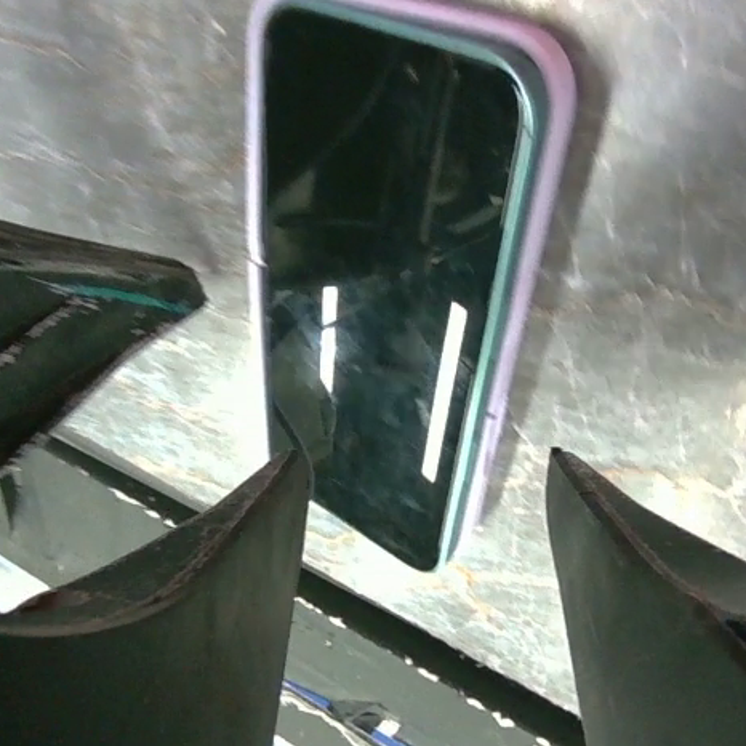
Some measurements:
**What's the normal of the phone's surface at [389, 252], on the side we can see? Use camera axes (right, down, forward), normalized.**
(-0.53, 0.45, -0.72)

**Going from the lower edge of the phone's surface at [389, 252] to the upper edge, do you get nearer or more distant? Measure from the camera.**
nearer

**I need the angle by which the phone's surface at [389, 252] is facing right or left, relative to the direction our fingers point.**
left by 29 degrees

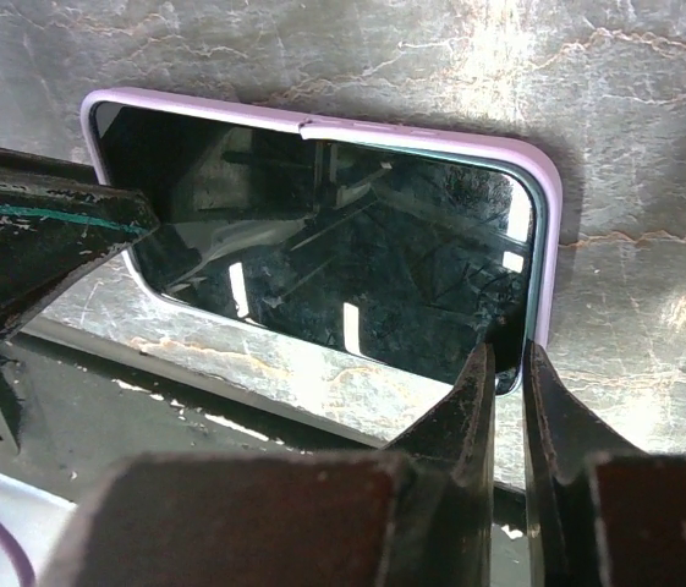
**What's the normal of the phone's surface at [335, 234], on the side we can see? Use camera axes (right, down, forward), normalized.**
(-0.53, 0.46, -0.71)

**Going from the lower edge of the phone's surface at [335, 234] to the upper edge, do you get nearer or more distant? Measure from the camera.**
nearer

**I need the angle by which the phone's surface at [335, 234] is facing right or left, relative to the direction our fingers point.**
left by 18 degrees

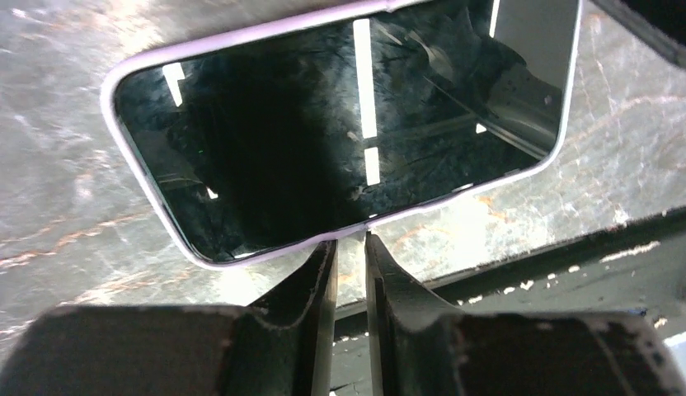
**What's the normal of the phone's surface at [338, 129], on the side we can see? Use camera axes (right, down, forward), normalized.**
(0.24, 0.49, -0.84)

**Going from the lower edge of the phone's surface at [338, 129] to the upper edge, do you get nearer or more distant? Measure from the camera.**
nearer

